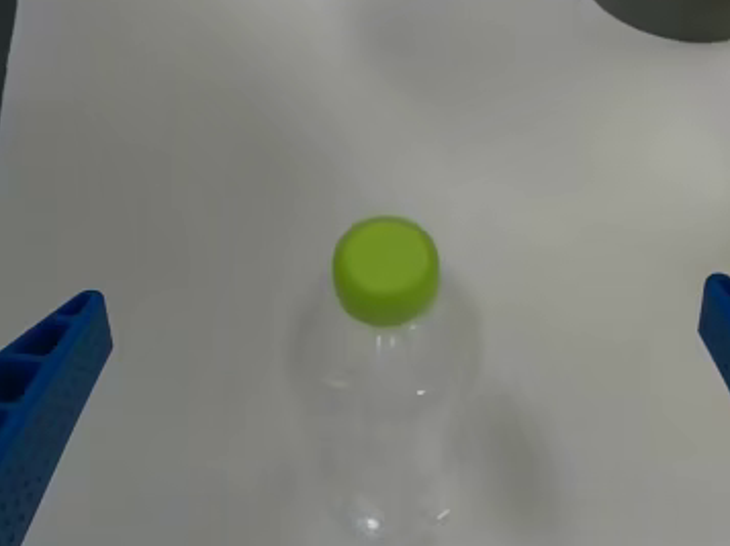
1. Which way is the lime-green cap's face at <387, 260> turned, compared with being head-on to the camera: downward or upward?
Upward.
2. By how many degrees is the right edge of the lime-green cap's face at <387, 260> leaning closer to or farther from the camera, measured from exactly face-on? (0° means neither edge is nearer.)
Closer to the camera by 2°.
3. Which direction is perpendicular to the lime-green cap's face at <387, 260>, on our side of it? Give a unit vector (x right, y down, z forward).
x=-0.04, y=-0.50, z=-0.87
